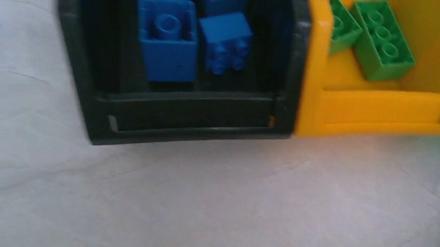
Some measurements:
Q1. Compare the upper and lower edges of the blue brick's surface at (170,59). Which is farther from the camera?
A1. Lower

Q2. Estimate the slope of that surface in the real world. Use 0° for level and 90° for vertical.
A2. 85 deg

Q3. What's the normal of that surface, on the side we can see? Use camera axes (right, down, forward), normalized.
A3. [0.07, 0.84, -0.54]

